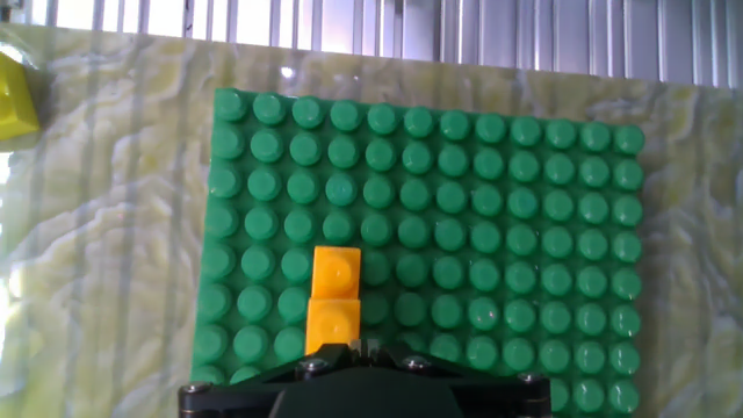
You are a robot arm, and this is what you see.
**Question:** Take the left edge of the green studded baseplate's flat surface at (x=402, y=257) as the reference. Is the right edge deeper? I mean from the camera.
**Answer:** Yes

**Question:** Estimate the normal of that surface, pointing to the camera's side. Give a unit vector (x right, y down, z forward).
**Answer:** x=0.12, y=-0.05, z=-0.99

